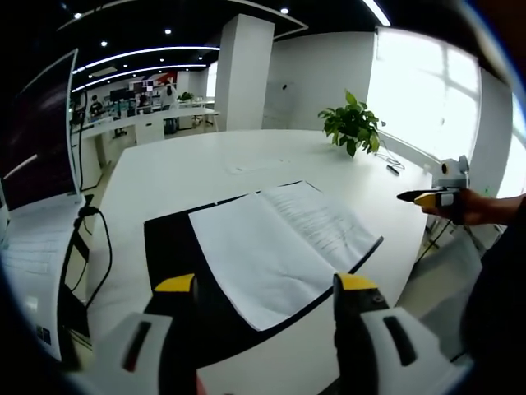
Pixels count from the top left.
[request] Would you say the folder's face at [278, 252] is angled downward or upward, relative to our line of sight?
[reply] up
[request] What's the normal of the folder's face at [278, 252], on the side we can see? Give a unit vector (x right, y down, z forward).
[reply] x=0.07, y=-0.82, z=-0.56
